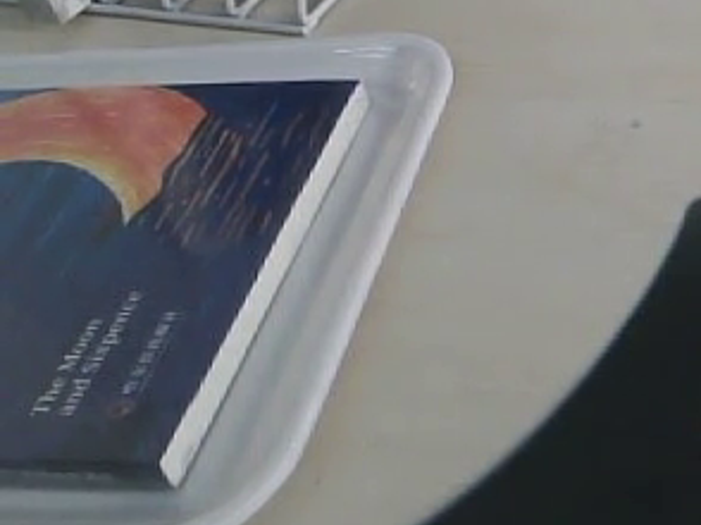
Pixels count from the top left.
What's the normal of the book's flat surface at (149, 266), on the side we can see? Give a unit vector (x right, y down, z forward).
[-0.28, -0.69, -0.67]
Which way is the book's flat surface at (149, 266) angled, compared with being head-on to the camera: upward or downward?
up
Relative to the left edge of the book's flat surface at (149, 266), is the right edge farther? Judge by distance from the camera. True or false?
false
